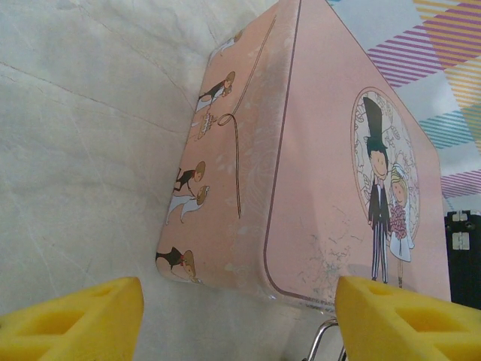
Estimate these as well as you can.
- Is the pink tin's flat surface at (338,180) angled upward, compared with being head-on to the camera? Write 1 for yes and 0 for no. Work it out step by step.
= Normal (right, down, forward): [0.67, -0.16, -0.73]
Result: 1
